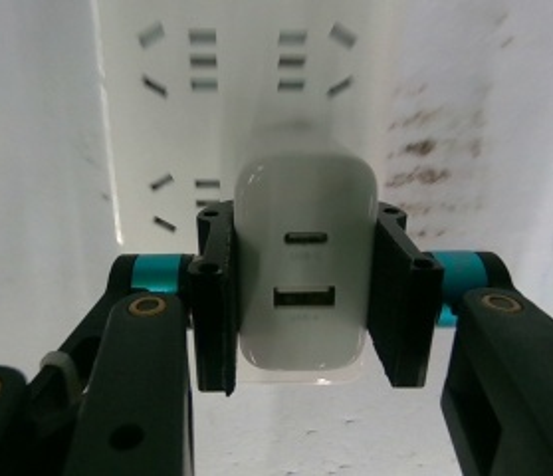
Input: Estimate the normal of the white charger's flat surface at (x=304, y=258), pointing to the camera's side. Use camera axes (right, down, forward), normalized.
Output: (0.03, 0.27, -0.96)
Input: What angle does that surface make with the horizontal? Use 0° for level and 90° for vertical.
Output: 5 deg.
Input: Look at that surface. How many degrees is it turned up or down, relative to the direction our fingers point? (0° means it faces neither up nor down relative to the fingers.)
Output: 2 deg up.
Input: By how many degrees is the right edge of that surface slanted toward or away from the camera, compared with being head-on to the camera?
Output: 5 deg away.
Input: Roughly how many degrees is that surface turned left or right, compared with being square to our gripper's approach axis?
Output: 1 deg left.
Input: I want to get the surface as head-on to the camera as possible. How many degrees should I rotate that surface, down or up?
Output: Turn it 19 deg up.
